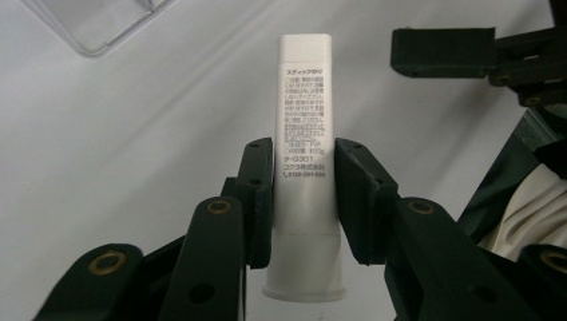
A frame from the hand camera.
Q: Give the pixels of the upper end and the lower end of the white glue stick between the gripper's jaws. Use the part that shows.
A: [304, 35] and [305, 301]
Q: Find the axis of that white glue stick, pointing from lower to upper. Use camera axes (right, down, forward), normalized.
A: x=0.01, y=-0.97, z=0.23
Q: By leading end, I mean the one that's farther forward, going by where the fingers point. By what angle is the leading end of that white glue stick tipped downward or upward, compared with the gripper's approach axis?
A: 59° up
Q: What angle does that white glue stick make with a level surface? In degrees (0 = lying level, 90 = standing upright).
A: 5°
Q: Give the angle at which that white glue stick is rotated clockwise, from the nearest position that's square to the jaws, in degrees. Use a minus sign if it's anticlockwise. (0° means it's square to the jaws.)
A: 1
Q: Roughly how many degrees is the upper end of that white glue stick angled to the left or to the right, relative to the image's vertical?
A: 0°
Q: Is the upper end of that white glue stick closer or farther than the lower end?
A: farther
